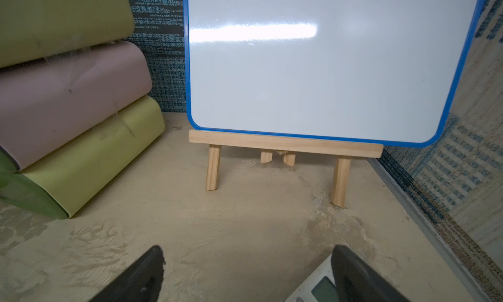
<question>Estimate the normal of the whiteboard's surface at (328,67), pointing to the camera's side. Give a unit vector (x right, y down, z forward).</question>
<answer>[-0.07, 0.25, -0.97]</answer>
